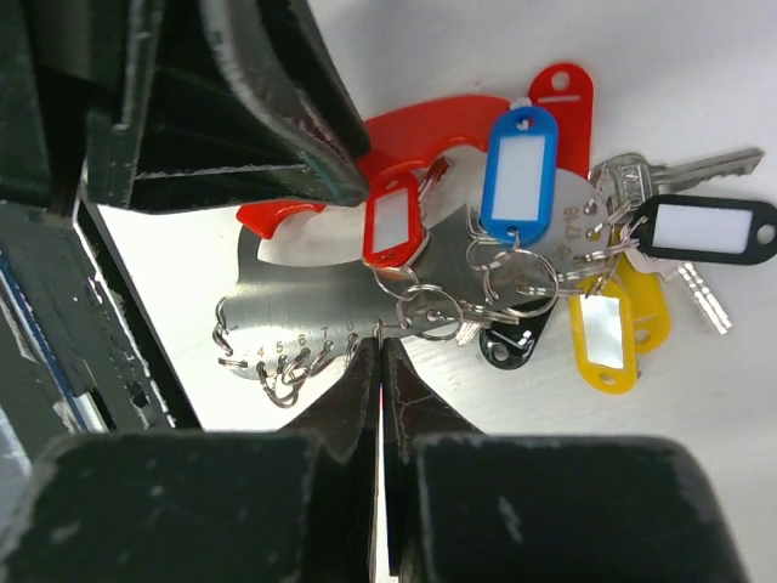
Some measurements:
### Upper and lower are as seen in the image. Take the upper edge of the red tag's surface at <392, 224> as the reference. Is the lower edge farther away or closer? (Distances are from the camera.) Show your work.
Normal (right, down, forward): x=-0.39, y=-0.53, z=-0.76
Result: closer

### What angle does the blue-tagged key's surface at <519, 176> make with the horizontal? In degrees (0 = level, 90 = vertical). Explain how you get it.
Normal (right, down, forward): x=-0.39, y=-0.20, z=-0.90
Up: x=-0.29, y=0.19, z=-0.94
Result: 24 degrees

